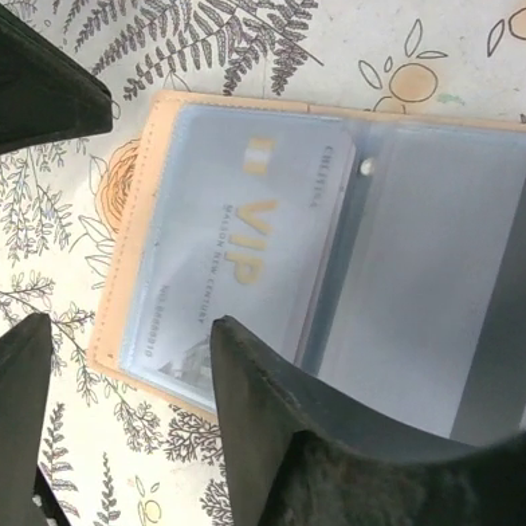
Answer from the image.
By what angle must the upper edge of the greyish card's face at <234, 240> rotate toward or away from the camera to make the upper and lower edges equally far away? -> turn it 7 degrees toward the camera
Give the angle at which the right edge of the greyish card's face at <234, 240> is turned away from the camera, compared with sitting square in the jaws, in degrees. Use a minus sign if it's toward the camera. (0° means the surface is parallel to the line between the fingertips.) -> -37
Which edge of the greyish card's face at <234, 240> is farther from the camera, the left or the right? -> the left edge
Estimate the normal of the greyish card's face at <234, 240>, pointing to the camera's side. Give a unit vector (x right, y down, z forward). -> (-0.43, -0.07, -0.90)
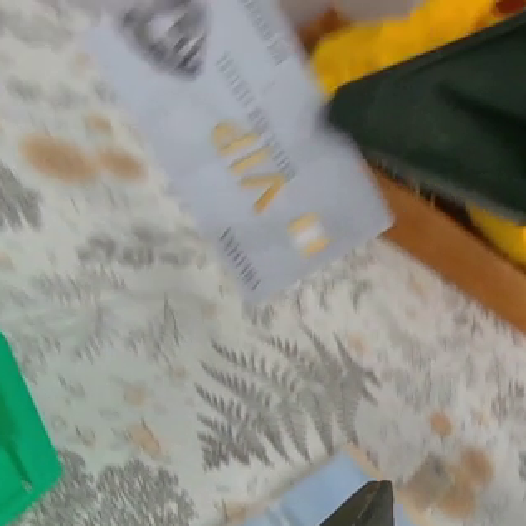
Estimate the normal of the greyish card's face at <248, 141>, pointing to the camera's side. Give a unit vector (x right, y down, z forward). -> (0.09, -0.02, -1.00)
